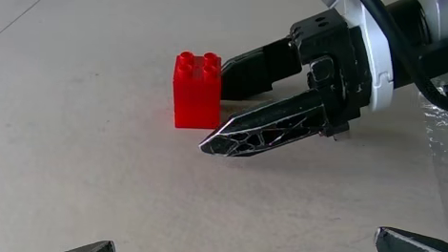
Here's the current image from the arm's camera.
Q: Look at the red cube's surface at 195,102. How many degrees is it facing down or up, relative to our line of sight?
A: Down by 39 degrees
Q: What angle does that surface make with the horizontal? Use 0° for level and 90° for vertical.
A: 83 degrees
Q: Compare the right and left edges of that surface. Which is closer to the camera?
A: The right edge
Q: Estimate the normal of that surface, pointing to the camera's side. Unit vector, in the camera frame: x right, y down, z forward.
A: x=-0.15, y=0.66, z=-0.73
